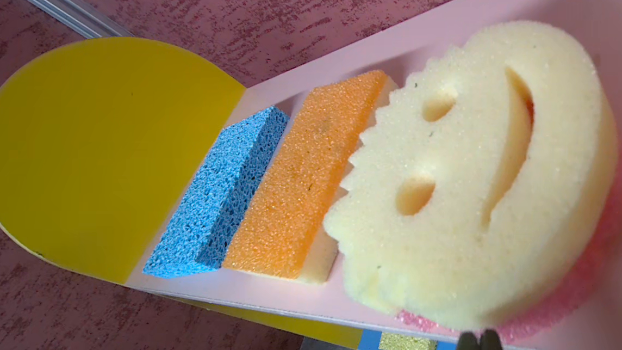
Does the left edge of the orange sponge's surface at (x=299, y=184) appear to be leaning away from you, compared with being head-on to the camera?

yep

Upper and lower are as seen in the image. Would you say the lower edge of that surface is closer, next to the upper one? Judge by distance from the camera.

yep

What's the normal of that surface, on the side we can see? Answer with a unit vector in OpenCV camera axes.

(-0.74, -0.49, -0.46)

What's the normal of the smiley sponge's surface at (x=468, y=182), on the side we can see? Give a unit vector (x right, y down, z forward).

(-0.74, -0.49, -0.46)

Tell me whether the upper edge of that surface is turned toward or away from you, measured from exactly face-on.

away

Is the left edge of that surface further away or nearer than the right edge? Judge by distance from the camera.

further away

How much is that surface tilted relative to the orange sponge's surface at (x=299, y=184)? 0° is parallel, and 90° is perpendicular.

0 deg

